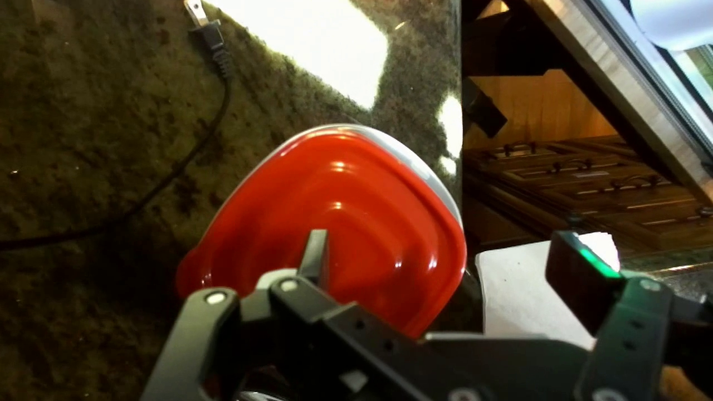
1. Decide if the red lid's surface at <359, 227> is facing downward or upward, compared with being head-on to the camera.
Down
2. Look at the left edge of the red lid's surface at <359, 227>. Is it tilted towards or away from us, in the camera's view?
Towards
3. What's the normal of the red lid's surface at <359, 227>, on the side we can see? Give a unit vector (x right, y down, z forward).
[0.20, 0.24, -0.95]
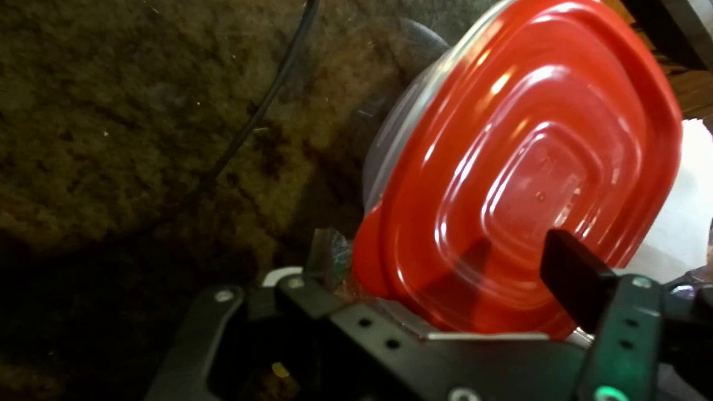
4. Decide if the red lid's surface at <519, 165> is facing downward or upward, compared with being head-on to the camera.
Down
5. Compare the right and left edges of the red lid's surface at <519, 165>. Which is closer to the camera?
Left
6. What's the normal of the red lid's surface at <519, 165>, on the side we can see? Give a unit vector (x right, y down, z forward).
[0.39, 0.27, -0.88]
